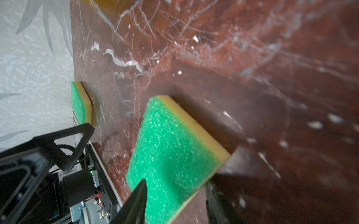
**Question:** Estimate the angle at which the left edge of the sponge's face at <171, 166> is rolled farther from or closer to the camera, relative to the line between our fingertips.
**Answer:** Farther by 39°

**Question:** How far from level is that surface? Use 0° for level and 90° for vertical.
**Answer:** 6°

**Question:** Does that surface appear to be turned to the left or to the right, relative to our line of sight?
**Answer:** Left

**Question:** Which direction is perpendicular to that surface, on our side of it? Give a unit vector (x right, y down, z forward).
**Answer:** x=-0.59, y=0.07, z=-0.81

